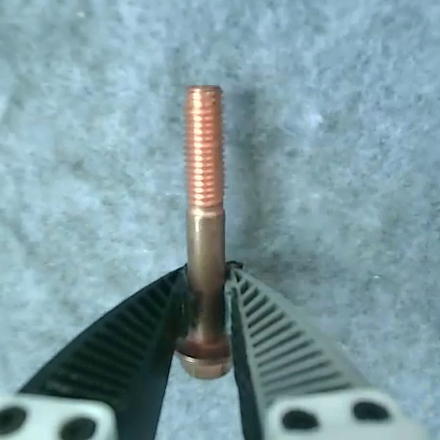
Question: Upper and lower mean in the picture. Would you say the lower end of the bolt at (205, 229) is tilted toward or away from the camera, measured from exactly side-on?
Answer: away

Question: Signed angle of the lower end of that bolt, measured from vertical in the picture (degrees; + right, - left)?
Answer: 1

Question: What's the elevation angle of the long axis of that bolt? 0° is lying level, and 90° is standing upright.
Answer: 8 deg

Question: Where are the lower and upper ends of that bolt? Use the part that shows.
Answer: (207, 378) and (203, 86)

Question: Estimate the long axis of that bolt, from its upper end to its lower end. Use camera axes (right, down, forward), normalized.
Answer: (0.00, 0.94, 0.34)

